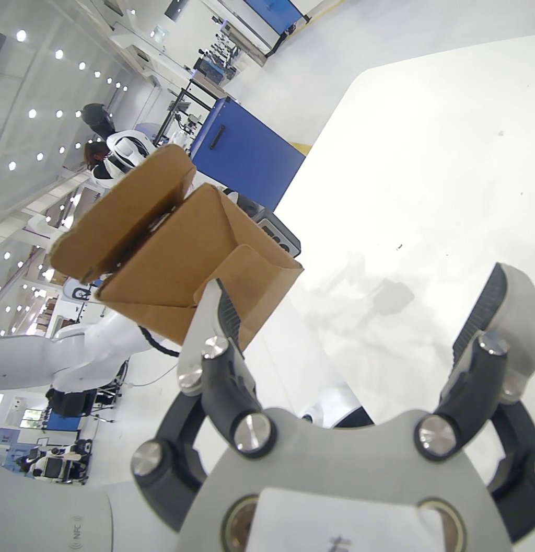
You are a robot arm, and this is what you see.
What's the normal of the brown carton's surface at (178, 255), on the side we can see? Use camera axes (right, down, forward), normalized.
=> x=0.44, y=0.23, z=-0.87
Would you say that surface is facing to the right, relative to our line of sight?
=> yes
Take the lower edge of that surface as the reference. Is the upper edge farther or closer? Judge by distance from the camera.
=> closer
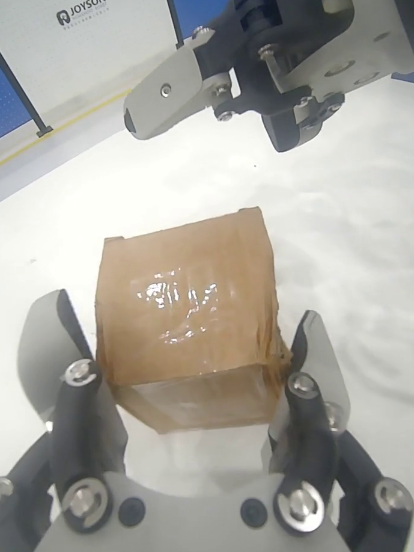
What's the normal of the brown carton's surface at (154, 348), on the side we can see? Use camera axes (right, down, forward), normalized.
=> x=-0.14, y=-0.47, z=-0.87
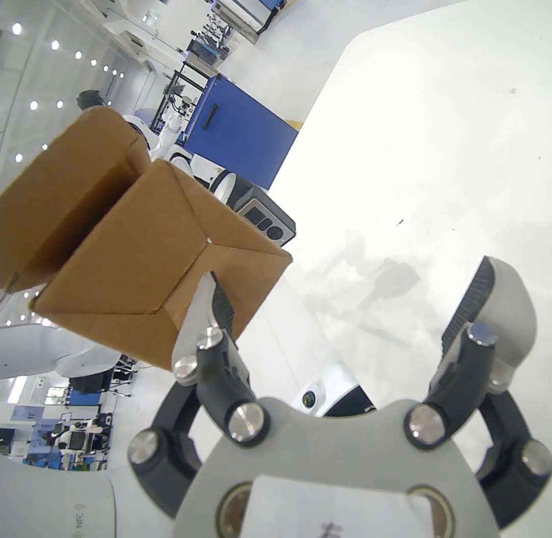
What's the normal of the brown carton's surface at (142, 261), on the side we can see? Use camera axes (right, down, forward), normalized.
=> x=0.53, y=0.32, z=-0.79
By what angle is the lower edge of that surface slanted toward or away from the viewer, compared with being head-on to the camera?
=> away by 18 degrees
